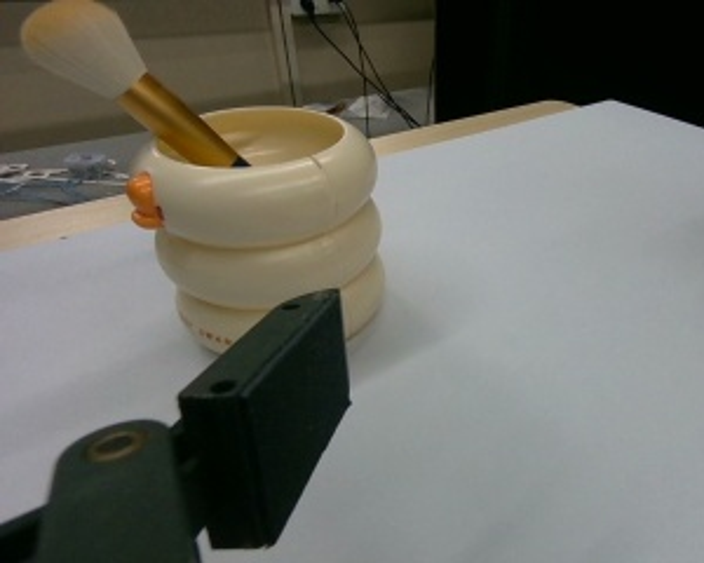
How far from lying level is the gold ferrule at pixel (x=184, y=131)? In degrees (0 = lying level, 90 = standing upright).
47 deg.
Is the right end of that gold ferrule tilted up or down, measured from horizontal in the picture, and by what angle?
37 deg down.
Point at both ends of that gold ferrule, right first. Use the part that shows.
(x=233, y=168) and (x=128, y=89)
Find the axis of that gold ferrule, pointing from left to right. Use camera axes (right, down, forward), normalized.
(0.73, 0.55, 0.41)
